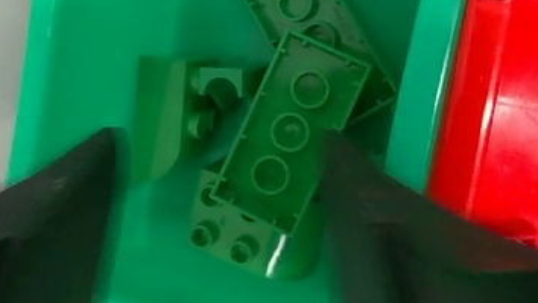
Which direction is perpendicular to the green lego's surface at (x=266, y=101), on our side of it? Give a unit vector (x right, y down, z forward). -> (-0.32, 0.12, -0.94)
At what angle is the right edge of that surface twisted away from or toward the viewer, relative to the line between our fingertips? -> 21° toward.
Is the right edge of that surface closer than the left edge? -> Yes.
